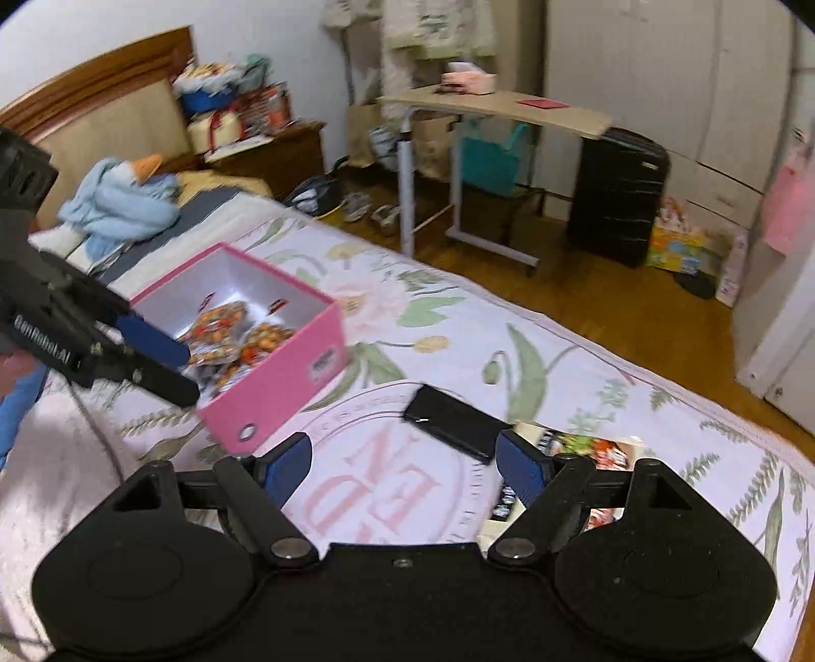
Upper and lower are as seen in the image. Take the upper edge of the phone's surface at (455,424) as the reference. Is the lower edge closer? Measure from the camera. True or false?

true

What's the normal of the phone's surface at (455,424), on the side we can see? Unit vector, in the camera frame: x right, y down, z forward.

(-0.05, -0.70, -0.71)

